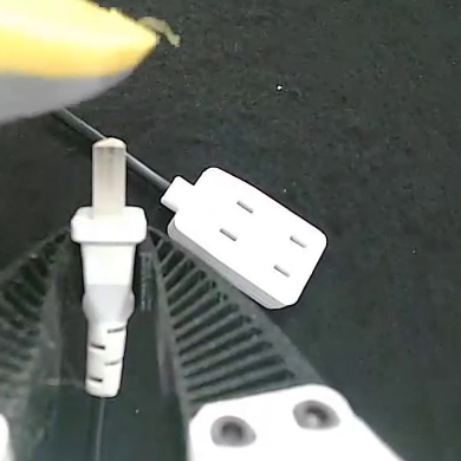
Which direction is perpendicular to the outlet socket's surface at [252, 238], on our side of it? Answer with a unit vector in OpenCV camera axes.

[0.31, -0.26, -0.92]

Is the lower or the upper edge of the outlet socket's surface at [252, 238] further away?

the upper edge

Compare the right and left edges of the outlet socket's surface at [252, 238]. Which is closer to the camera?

the left edge

